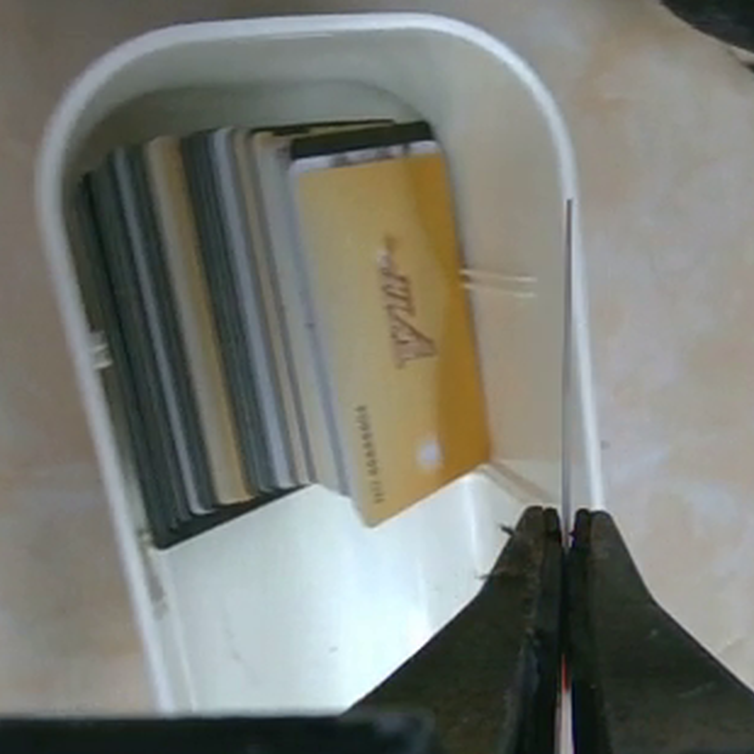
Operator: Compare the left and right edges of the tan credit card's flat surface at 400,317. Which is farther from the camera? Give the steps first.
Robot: Normal (right, down, forward): [0.70, 0.02, -0.72]
Result: the right edge
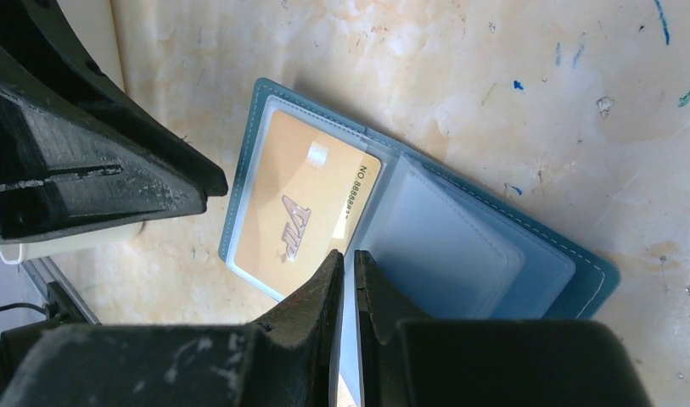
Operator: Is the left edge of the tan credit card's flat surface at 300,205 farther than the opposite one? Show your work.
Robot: Normal (right, down, forward): [-0.54, 0.15, -0.83]
Result: yes
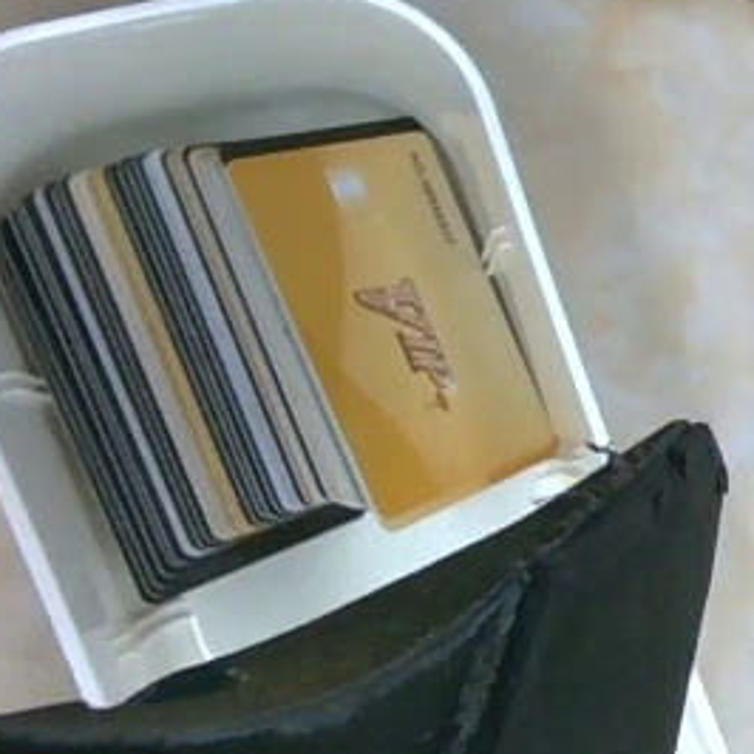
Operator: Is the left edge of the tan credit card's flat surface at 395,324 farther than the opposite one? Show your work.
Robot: Normal (right, down, forward): [0.49, -0.22, -0.84]
Result: no
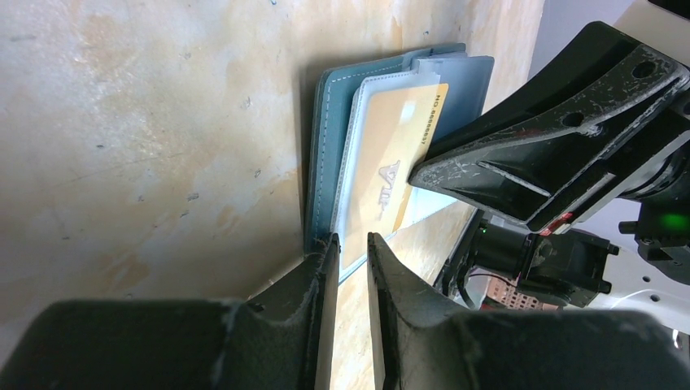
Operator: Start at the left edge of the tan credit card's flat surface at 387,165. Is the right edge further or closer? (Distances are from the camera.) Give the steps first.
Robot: Normal (right, down, forward): [0.72, 0.44, -0.53]
Result: further
